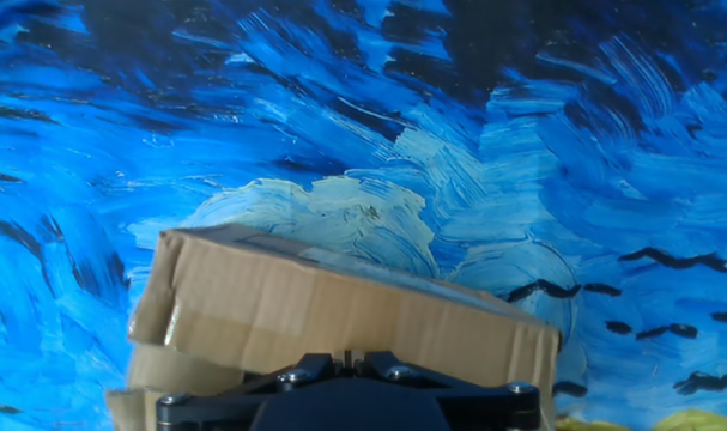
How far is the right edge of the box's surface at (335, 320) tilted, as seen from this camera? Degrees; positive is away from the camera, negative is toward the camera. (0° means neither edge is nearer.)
5
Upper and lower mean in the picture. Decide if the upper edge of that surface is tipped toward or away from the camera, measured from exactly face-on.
Away from the camera
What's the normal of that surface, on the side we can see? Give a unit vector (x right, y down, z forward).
(0.13, -0.48, -0.87)
